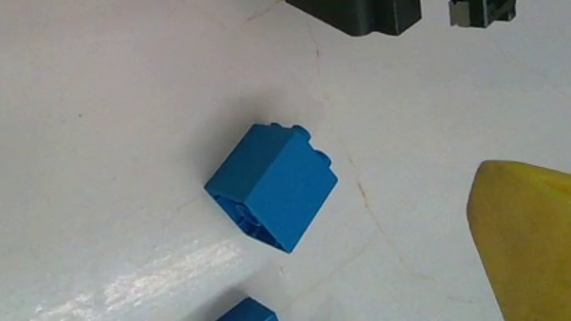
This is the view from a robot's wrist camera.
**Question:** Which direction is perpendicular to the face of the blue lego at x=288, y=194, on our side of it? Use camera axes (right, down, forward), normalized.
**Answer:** [0.61, 0.10, -0.78]

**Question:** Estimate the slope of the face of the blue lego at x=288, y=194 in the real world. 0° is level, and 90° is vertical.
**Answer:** 0 degrees

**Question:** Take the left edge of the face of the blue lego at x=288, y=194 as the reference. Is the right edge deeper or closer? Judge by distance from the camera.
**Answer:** deeper

